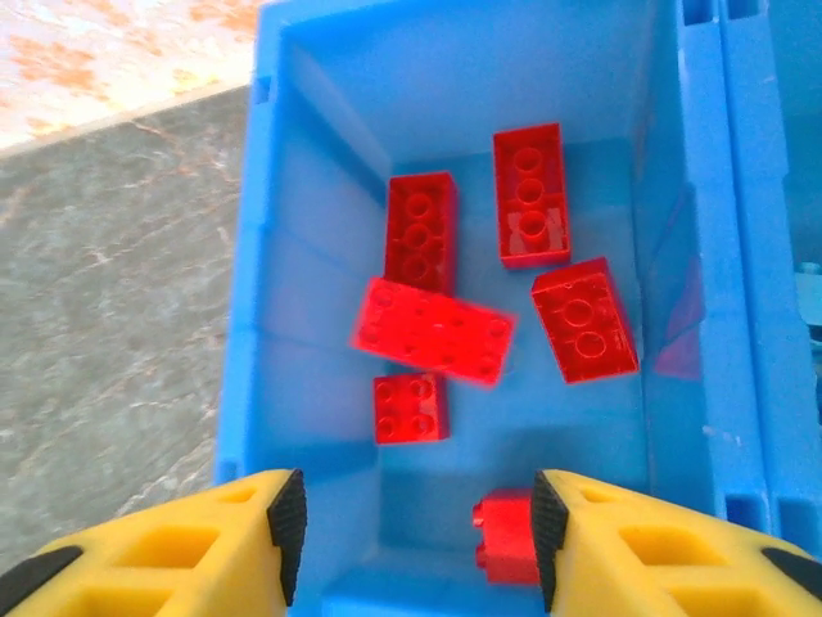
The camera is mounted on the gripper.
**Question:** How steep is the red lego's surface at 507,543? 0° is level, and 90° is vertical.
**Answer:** 2°

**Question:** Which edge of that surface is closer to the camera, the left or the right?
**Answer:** Right

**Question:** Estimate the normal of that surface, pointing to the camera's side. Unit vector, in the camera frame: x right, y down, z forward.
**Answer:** [-0.34, -0.21, -0.92]

